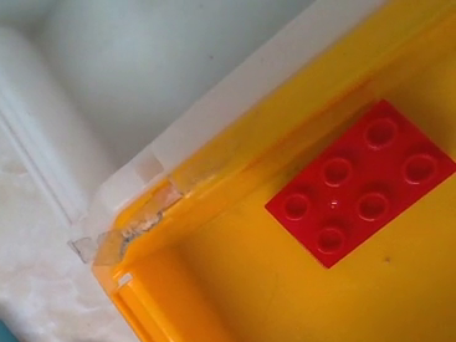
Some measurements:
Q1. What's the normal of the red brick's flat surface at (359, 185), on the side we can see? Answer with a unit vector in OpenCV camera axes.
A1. x=-0.11, y=-0.01, z=-0.99

